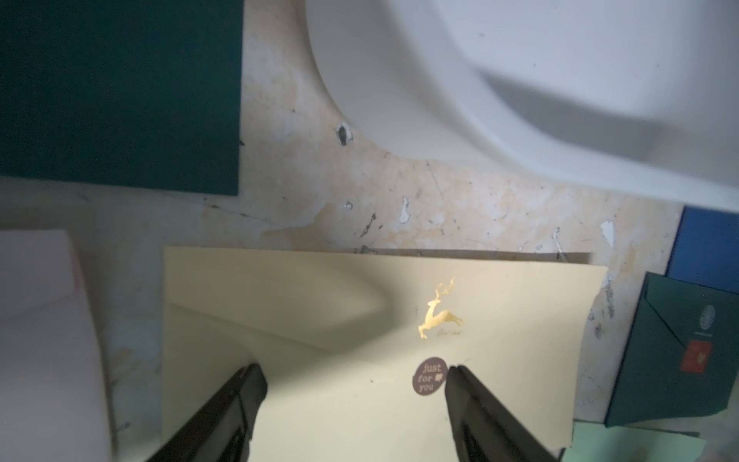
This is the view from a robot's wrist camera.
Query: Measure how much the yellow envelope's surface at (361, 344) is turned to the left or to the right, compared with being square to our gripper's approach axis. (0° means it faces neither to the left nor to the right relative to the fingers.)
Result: Right by 21 degrees
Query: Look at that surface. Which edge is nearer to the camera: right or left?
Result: Left
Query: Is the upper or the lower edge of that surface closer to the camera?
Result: Upper
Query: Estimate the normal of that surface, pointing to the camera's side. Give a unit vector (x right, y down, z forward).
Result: [0.37, 0.12, -0.92]
